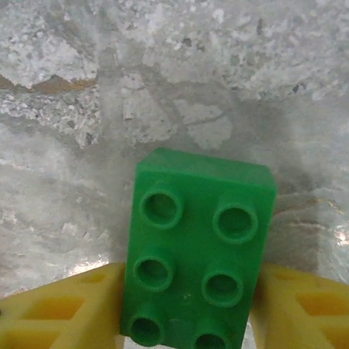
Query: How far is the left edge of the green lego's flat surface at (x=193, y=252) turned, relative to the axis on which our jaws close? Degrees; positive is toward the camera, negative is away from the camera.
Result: -7
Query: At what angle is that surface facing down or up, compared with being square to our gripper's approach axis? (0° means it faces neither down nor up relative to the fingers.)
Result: Up by 12 degrees.
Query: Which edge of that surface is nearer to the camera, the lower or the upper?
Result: Upper.
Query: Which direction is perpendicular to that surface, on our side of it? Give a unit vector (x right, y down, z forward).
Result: x=-0.16, y=0.28, z=-0.94
